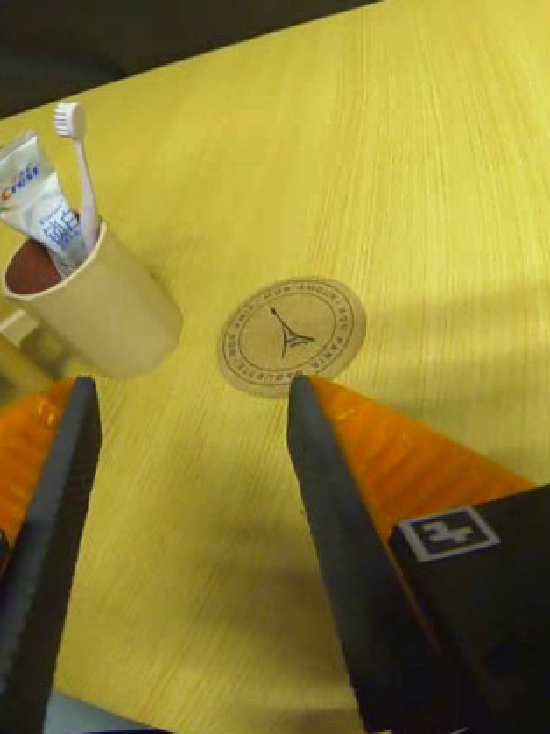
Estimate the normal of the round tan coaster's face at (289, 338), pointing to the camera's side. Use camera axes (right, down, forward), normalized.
(-0.41, -0.46, -0.79)
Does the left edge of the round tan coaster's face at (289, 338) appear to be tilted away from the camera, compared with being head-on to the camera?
yes
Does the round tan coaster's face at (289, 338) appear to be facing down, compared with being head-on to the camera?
no
